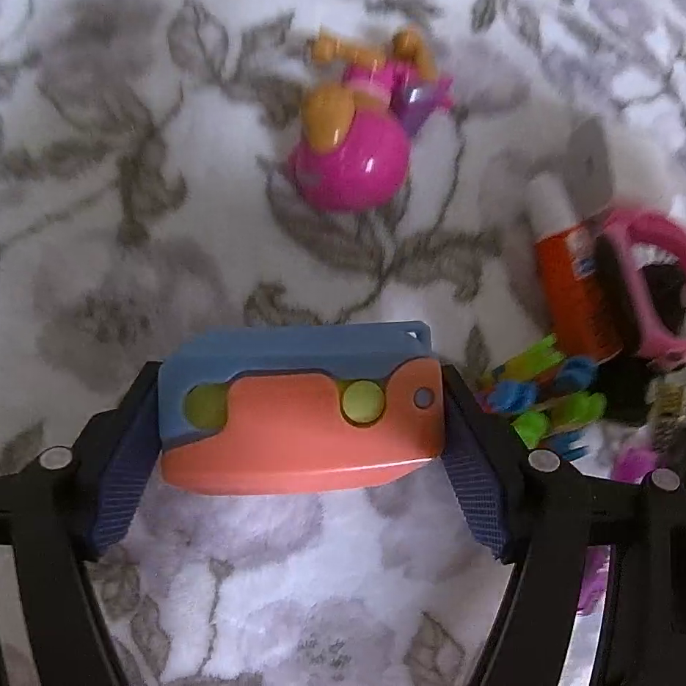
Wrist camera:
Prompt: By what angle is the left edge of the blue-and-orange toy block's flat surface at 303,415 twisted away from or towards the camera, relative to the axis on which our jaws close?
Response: 0°

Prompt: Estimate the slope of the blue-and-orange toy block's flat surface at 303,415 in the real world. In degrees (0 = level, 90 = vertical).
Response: 5°

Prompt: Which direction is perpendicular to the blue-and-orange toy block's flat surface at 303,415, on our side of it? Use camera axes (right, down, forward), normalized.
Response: [0.11, -0.09, -0.99]

